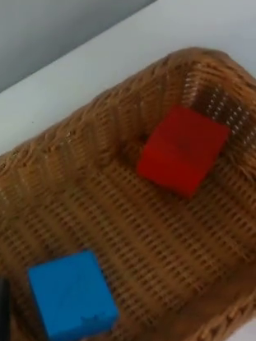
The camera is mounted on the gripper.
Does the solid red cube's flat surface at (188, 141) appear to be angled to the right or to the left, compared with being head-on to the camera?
Right
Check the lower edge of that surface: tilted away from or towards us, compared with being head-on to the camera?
Towards
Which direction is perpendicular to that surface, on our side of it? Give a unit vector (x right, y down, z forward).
[0.12, -0.42, -0.90]
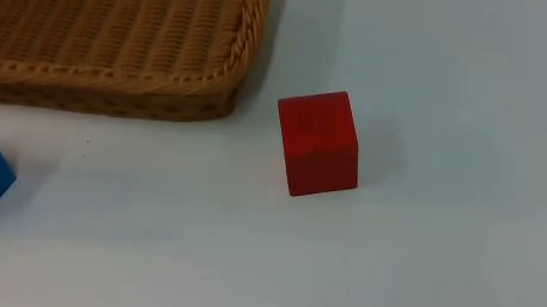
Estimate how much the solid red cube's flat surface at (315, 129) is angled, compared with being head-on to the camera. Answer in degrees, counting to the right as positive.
-5
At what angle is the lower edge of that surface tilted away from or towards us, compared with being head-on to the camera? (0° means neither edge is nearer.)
40° towards
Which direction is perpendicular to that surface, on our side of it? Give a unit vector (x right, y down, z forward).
[-0.12, -0.61, -0.78]
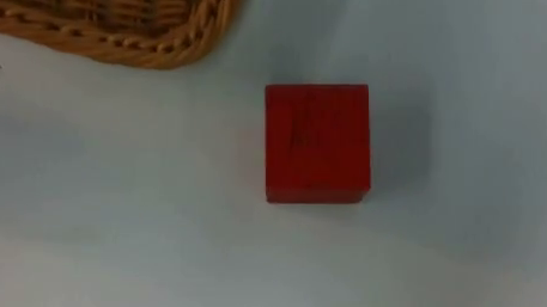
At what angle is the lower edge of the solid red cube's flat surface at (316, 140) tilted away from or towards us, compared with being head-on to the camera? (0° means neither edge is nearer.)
14° towards
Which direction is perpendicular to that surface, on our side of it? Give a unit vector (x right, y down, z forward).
[-0.03, -0.22, -0.98]
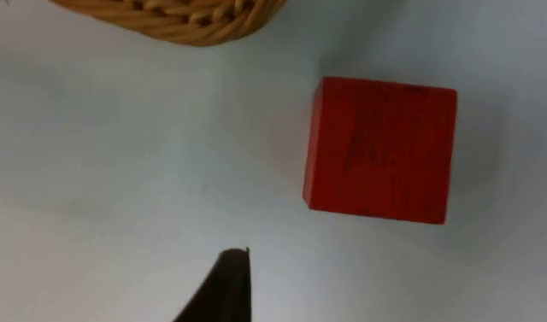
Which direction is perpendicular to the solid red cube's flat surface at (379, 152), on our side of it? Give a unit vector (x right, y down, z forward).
[-0.03, -0.01, -1.00]
